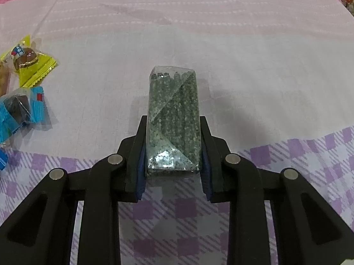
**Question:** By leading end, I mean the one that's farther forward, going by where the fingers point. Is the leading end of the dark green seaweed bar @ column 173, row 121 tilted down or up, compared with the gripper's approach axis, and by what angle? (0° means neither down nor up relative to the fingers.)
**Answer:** 40° up

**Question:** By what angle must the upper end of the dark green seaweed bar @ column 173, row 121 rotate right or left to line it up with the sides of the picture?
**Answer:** Turn it 2° left

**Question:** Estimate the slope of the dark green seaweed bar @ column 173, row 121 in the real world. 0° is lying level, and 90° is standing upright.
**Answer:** 0°

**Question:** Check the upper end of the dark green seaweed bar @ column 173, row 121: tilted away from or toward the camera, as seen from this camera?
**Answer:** Away

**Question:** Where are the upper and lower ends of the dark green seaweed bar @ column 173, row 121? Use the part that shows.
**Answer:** column 175, row 66 and column 170, row 176

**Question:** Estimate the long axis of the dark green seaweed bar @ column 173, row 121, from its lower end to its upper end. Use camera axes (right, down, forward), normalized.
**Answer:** x=0.03, y=-0.95, z=0.31

